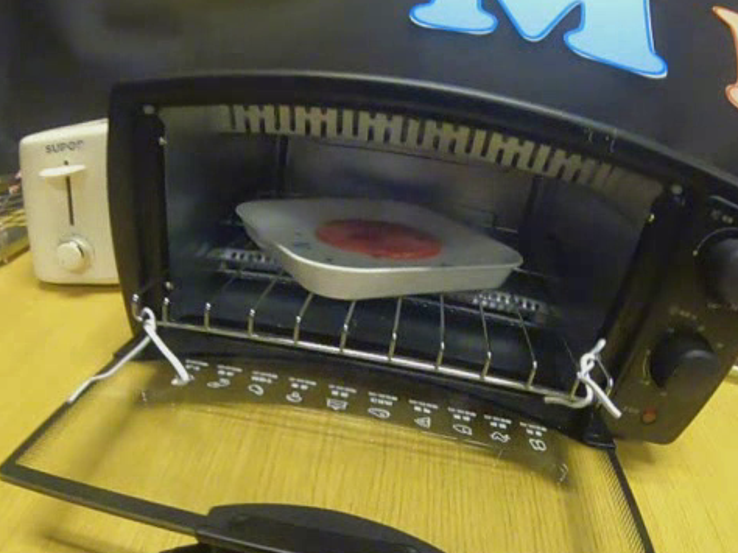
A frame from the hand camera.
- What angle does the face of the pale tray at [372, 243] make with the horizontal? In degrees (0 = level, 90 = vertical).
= 9°
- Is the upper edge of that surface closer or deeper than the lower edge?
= Deeper
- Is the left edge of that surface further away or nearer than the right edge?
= Nearer
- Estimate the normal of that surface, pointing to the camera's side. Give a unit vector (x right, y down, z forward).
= x=0.14, y=-0.87, z=-0.48
